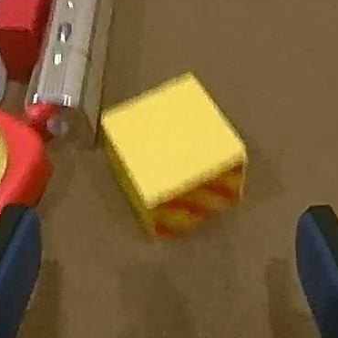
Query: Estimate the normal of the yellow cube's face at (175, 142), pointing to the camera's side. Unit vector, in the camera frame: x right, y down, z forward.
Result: x=-0.05, y=-0.44, z=-0.89
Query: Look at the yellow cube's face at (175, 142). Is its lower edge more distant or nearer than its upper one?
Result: Nearer
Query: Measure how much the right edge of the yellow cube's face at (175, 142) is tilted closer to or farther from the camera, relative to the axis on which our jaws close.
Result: 3° closer to the camera
